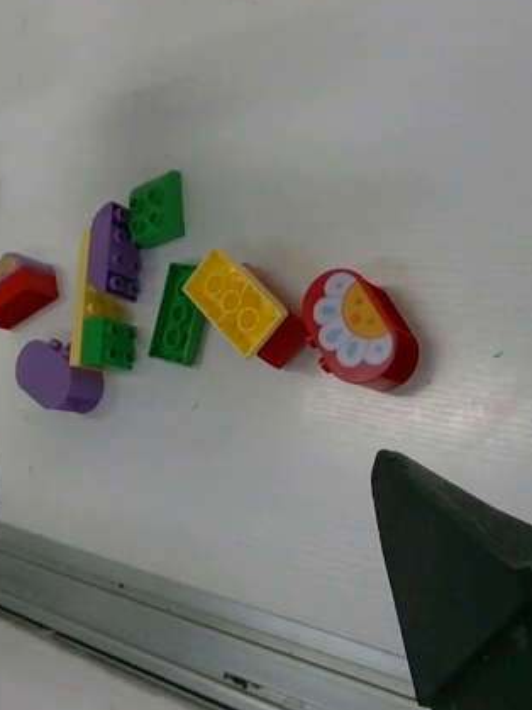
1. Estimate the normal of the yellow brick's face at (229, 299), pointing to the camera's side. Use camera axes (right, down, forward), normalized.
(-0.52, -0.10, -0.85)
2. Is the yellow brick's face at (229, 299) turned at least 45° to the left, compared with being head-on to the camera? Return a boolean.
false
